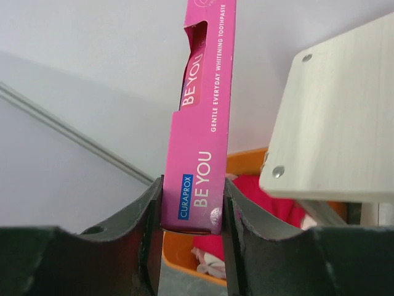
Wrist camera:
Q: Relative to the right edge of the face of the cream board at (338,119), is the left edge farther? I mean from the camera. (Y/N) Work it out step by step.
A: Normal (right, down, forward): [-0.67, -0.54, -0.51]
Result: Y
